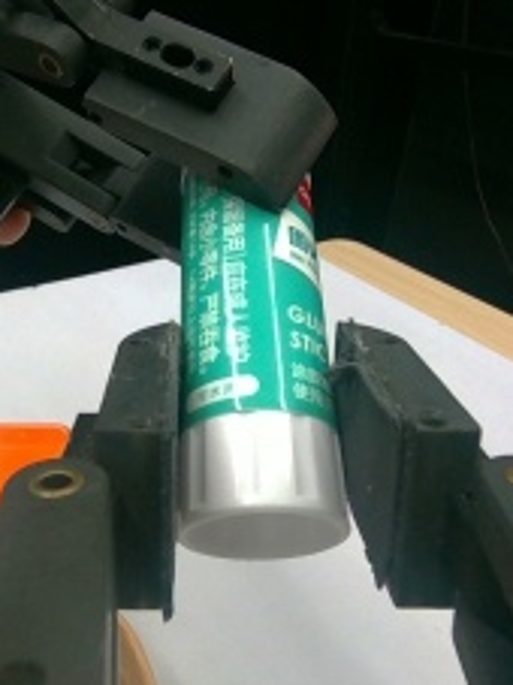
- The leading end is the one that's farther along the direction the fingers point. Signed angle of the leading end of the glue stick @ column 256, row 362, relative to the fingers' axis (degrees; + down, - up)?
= -45
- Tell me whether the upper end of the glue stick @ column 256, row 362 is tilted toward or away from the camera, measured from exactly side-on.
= Away from the camera
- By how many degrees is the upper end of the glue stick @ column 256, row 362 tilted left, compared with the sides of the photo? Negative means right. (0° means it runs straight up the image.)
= 4
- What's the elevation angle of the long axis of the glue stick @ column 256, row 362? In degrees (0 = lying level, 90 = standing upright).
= 33 deg
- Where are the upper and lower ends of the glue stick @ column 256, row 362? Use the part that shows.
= column 242, row 169 and column 270, row 558
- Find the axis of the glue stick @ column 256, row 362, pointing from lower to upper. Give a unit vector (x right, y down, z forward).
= x=-0.06, y=-0.89, z=0.45
